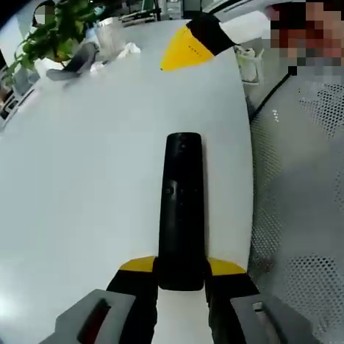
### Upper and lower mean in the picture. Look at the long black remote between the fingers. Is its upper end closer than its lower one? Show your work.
Ends: upper x=182, y=132; lower x=181, y=290
Axis, lower to upper (right, down, forward): [0.03, -0.92, 0.39]
Result: No

